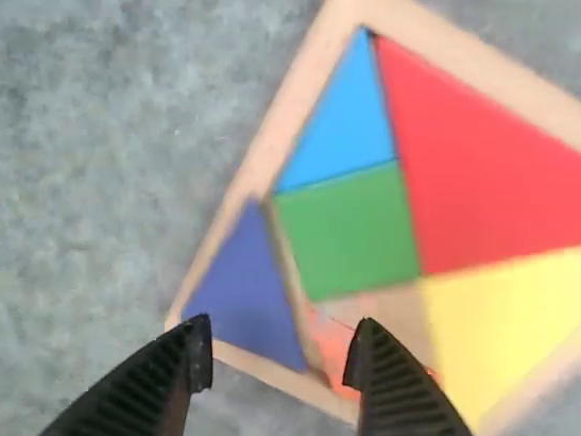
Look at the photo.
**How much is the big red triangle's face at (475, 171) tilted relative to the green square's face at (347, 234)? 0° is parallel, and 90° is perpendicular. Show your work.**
Normal (right, down, forward): (0.01, 0.40, -0.92)
Other normal: (0.02, 0.41, -0.91)
Result: 1°

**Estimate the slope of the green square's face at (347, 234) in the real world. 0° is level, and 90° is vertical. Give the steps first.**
Normal (right, down, forward): (0.02, 0.41, -0.91)
Up: (0.06, 0.41, -0.91)
Result: 2°

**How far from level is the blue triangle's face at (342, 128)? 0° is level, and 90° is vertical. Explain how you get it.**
Normal (right, down, forward): (0.04, 0.41, -0.91)
Up: (0.06, 0.41, -0.91)
Result: 1°

